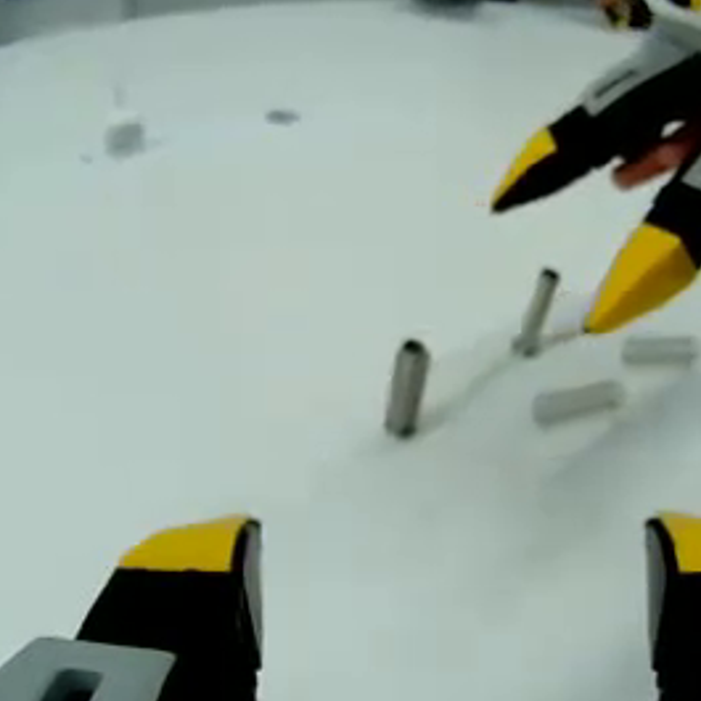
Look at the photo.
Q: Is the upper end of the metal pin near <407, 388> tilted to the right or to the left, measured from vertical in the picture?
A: right
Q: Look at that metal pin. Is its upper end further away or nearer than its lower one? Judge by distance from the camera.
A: nearer
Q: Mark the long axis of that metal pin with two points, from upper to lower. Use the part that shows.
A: <416, 340> and <398, 436>
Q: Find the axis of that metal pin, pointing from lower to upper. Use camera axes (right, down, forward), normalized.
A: [0.07, -0.73, -0.68]
